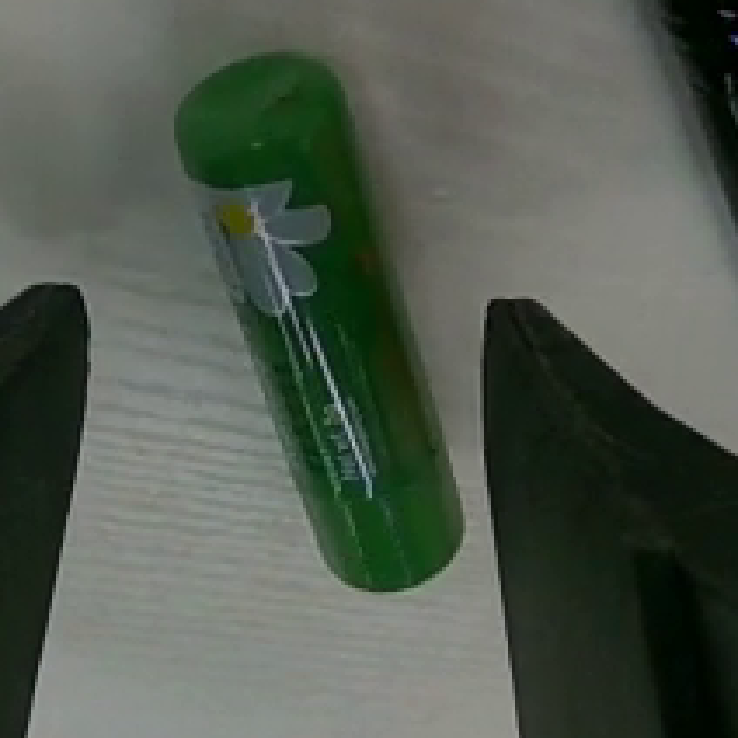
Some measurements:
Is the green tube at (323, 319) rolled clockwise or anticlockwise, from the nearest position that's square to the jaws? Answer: Anticlockwise
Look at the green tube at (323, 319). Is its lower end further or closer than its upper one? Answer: Further
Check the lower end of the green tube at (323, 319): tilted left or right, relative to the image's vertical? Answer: Right
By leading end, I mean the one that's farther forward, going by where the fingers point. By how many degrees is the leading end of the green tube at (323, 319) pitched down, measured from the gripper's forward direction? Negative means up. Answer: -71
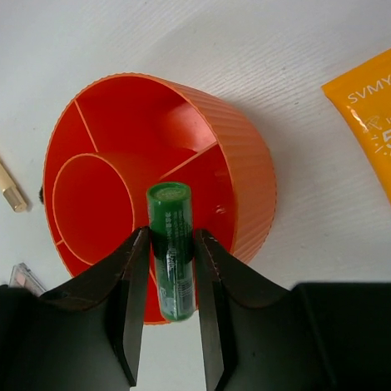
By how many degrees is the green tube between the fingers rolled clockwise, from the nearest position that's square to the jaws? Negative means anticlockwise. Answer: -3
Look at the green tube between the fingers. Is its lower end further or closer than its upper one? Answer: Further
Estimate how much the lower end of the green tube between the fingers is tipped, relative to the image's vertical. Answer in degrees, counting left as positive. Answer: -4
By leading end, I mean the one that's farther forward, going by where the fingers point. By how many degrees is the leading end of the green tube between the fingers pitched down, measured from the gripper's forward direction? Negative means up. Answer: -64
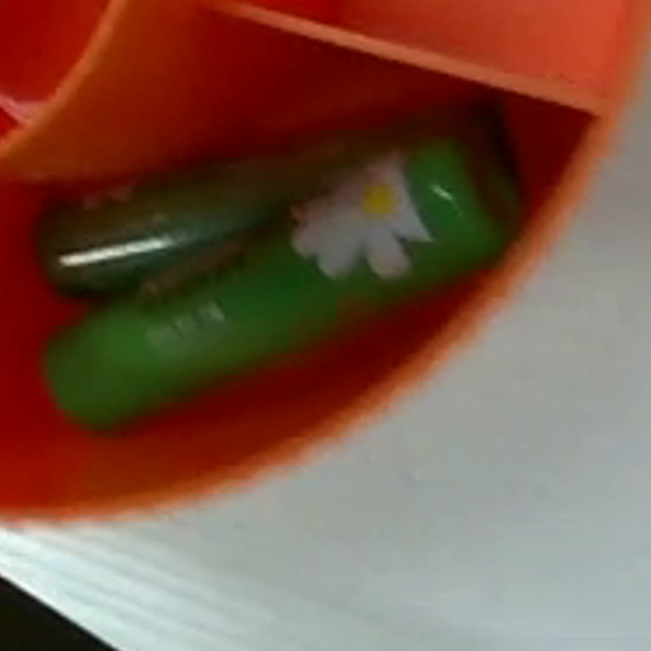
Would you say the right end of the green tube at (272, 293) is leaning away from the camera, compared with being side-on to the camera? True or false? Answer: False
